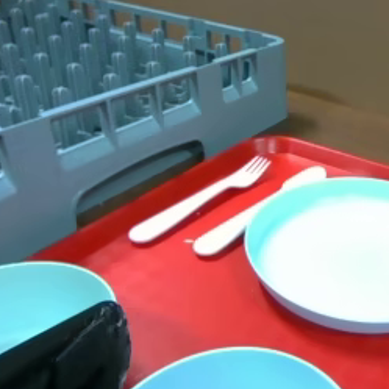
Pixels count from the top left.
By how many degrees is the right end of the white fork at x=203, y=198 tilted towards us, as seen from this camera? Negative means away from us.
-36
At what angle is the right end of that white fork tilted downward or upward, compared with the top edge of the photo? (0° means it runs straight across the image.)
29 degrees upward
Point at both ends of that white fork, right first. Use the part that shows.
x=269, y=161 and x=130, y=239
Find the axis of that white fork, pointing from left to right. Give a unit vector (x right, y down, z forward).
[0.72, -0.40, 0.56]
